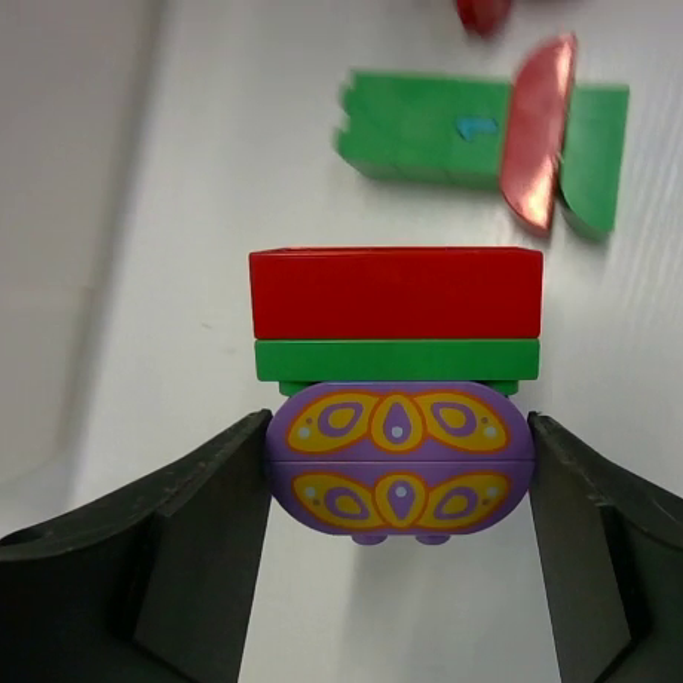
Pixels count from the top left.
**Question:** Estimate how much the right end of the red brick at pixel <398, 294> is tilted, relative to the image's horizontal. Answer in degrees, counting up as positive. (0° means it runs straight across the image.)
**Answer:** 1

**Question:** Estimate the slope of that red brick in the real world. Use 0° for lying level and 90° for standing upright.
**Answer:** 11°

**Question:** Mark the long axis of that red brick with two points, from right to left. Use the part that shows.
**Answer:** <542, 292> and <251, 296>

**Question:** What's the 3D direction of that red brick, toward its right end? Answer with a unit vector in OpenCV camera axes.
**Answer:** [0.99, -0.01, -0.16]

